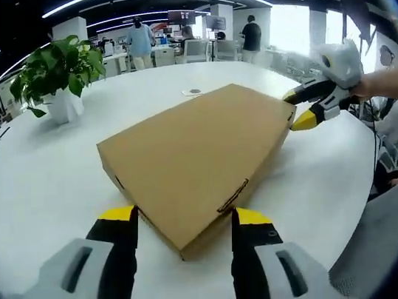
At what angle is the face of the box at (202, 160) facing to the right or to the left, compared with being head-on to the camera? 4° right
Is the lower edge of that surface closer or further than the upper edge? closer
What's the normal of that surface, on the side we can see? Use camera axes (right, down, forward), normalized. [0.03, -0.74, -0.67]
